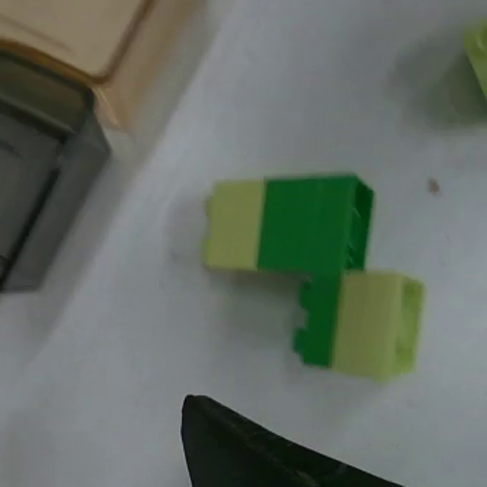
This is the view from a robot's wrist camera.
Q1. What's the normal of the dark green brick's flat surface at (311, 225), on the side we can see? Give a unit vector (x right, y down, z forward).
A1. (-0.35, -0.15, -0.93)

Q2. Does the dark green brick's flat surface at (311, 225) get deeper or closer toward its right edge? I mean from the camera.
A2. closer

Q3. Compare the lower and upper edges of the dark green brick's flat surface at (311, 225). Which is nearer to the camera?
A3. lower

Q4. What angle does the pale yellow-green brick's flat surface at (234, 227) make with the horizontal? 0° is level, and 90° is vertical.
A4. 25°

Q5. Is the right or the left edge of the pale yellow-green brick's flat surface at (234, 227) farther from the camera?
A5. left

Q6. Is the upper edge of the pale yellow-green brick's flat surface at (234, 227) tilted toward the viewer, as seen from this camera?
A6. nope

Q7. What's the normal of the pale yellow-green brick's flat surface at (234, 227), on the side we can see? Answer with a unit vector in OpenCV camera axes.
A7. (-0.36, -0.14, -0.92)

